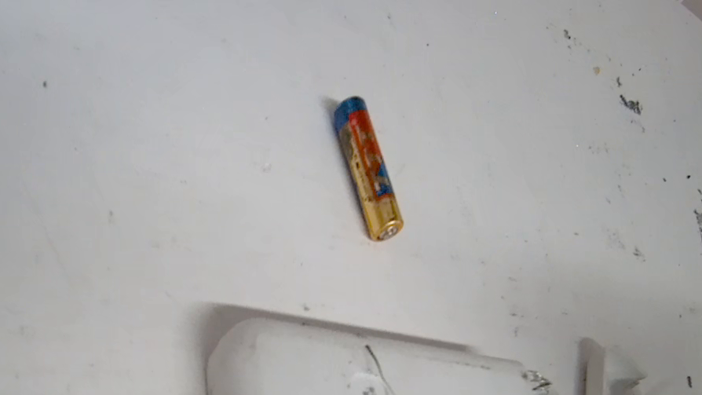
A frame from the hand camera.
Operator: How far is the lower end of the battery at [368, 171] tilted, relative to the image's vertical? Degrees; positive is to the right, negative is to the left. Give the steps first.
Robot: Ends: lower [387, 238]; upper [346, 98]
Result: 17
